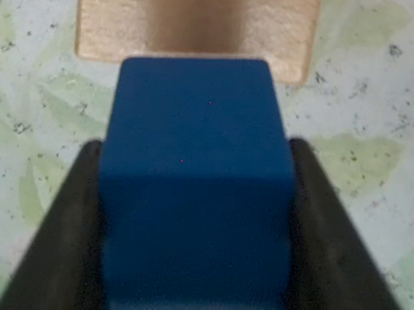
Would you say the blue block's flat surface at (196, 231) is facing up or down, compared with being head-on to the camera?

Down

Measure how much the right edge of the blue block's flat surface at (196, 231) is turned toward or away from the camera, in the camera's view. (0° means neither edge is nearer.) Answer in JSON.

{"direction": "toward", "degrees": 1}

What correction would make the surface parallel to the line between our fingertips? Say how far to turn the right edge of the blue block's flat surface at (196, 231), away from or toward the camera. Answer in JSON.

{"turn": "away", "degrees": 1}

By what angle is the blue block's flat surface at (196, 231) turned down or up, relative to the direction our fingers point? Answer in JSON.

{"direction": "up", "degrees": 20}

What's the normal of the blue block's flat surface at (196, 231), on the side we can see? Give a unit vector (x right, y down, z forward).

[0.01, 0.56, -0.83]

